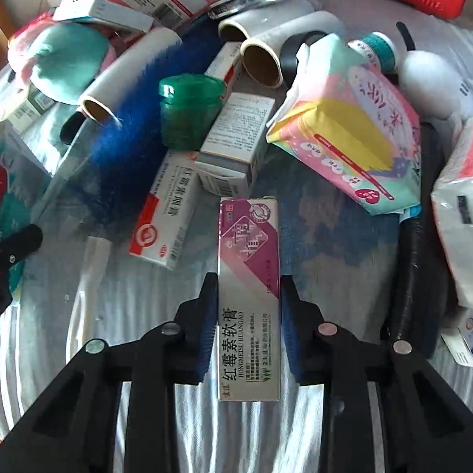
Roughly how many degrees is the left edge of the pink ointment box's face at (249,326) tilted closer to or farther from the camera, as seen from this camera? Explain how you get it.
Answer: Normal (right, down, forward): x=-0.07, y=-0.32, z=-0.94
Result: 1 degree farther
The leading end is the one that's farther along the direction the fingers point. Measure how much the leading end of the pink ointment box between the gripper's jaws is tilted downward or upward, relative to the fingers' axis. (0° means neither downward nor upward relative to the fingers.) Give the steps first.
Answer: Ends: upper (249,197); lower (246,402)
Axis, lower to upper (right, down, forward): x=0.03, y=-0.95, z=0.31
Fingers: x=0.04, y=-0.33, z=0.94
Result: 53 degrees up
